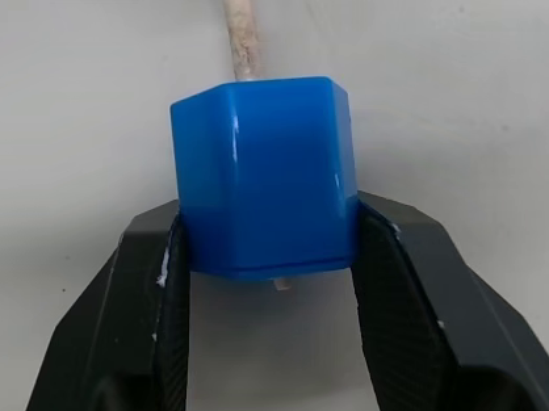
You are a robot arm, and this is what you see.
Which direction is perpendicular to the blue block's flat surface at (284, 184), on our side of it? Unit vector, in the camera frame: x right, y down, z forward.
(0.16, -0.04, -0.99)

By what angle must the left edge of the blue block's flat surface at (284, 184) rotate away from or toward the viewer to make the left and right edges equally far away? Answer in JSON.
{"turn": "away", "degrees": 10}

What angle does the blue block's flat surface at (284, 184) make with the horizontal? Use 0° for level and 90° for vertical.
5°

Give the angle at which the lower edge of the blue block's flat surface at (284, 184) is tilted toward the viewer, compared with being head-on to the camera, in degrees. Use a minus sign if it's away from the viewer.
5

